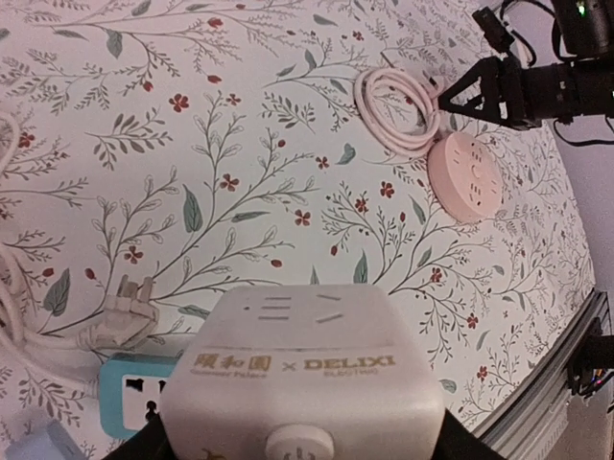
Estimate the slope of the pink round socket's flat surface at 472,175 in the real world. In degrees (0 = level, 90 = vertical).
1 deg

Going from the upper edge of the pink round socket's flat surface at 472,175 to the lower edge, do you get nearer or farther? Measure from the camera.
nearer

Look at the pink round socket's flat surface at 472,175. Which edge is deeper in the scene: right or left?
right

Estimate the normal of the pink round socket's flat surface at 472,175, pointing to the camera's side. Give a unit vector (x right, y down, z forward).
[0.40, -0.23, -0.89]

